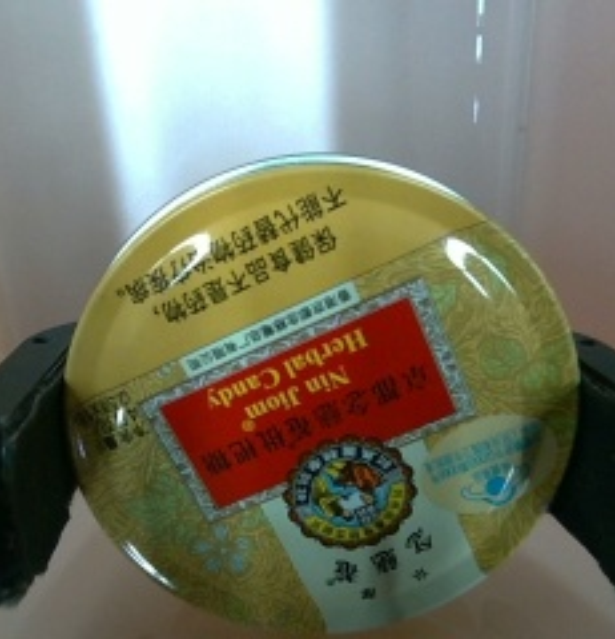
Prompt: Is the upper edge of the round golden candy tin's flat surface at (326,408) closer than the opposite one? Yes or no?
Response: Yes.

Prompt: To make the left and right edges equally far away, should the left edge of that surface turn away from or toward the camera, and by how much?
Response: Turn it 6 degrees away from the camera.

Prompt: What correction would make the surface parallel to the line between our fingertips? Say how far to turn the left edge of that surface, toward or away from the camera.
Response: Turn it 2 degrees toward the camera.

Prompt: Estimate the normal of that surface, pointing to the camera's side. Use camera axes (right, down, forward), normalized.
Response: (0.07, 0.28, -0.96)

